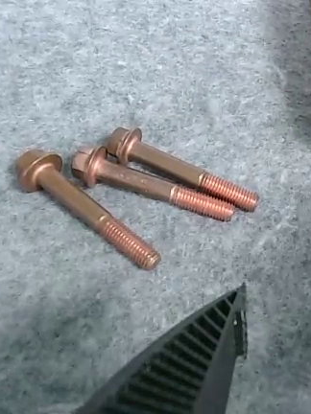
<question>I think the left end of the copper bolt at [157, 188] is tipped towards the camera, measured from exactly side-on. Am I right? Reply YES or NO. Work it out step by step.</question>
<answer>Ends: left [72, 160]; right [233, 214]
Axis, right to left (right, down, forward): (-0.93, -0.32, 0.19)
Result: NO</answer>
